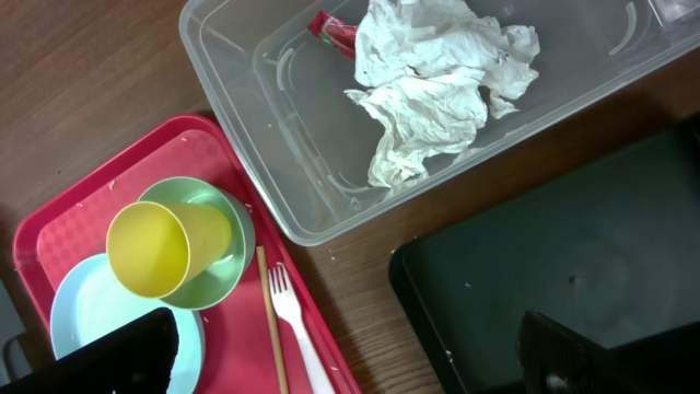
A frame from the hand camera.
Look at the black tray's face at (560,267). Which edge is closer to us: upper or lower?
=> Upper.
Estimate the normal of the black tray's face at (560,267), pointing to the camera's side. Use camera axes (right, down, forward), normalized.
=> [-0.20, 0.08, -0.98]
